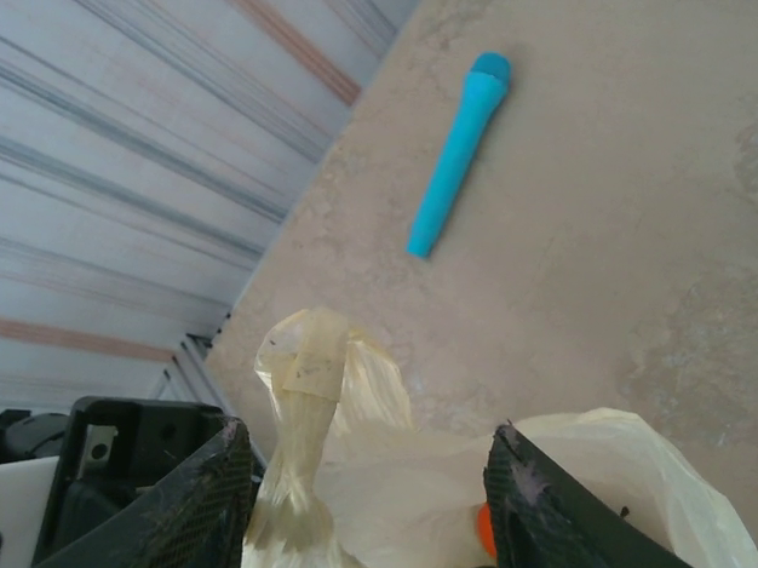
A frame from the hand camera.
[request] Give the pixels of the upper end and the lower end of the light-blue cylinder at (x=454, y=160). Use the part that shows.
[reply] (x=498, y=54) and (x=414, y=255)
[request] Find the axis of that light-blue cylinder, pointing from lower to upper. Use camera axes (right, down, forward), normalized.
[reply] [0.38, -0.92, -0.06]
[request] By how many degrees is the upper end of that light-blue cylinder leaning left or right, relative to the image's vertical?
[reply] 23° right
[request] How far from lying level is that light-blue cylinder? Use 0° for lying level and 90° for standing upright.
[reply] 4°
